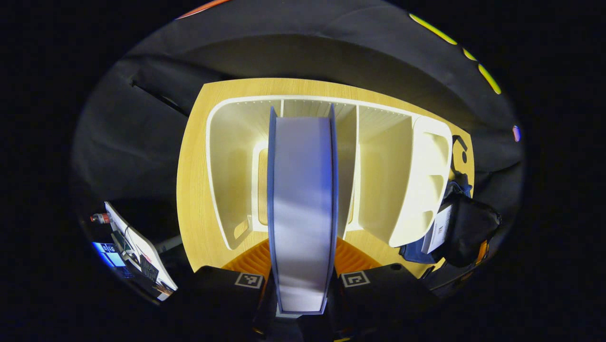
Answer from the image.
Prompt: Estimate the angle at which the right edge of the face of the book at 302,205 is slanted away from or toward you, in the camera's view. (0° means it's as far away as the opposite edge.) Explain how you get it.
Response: Normal (right, down, forward): [0.00, -0.13, -0.99]
Result: 0°

